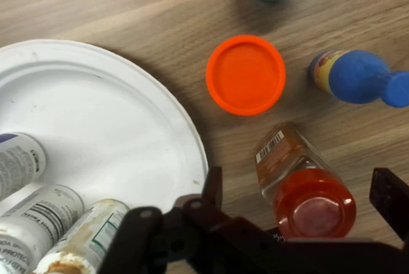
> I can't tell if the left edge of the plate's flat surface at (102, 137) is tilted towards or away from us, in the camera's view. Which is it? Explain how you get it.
Normal (right, down, forward): [-0.13, 0.33, -0.94]
Result: Away from us.
